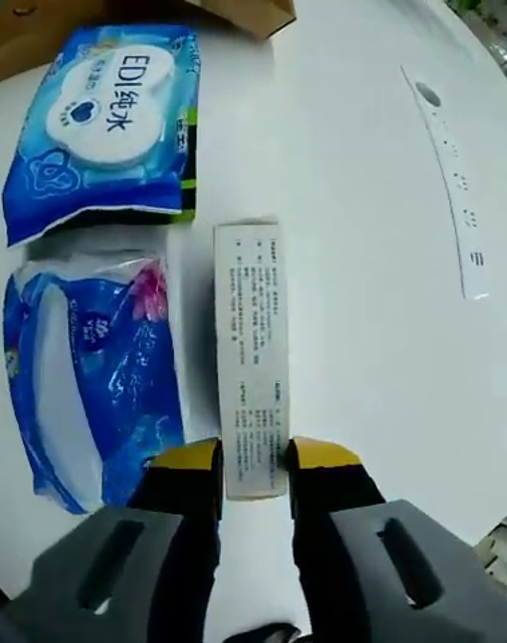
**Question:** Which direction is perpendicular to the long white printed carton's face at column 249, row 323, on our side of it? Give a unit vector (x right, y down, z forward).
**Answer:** [0.03, 0.00, -1.00]

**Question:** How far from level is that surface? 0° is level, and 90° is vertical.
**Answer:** 10°.

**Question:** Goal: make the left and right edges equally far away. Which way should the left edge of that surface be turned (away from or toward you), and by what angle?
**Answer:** Turn it 1° away from me.

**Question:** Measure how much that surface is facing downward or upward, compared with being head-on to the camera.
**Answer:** 0°.

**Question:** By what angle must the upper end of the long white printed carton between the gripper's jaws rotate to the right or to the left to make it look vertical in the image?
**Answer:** Turn it 2° right.

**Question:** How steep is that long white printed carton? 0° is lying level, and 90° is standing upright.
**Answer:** 1°.

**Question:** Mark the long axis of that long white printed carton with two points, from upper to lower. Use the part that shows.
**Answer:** column 246, row 221 and column 258, row 500

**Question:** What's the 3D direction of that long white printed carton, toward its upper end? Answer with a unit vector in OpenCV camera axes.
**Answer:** [-0.04, -1.00, -0.01]

